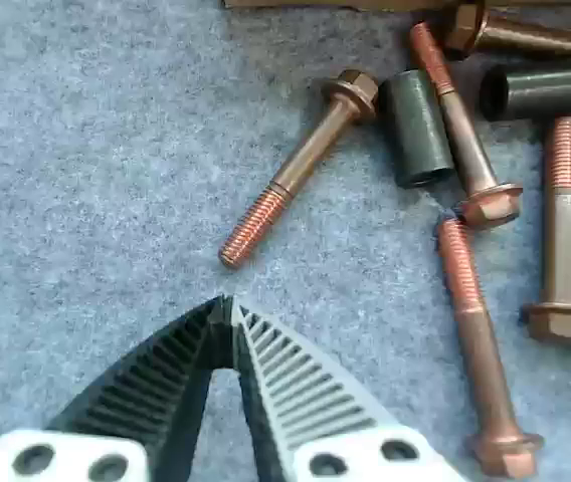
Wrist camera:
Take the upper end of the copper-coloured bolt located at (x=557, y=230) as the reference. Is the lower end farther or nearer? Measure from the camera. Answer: nearer
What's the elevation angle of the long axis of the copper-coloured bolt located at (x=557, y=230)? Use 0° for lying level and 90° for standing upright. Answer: 5°
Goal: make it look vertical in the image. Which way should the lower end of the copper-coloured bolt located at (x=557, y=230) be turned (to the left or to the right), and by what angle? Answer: turn it right by 1°
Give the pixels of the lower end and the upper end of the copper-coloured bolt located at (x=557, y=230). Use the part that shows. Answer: (x=554, y=341) and (x=559, y=118)
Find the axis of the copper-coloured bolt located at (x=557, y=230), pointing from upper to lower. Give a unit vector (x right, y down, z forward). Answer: x=-0.19, y=0.94, z=-0.30
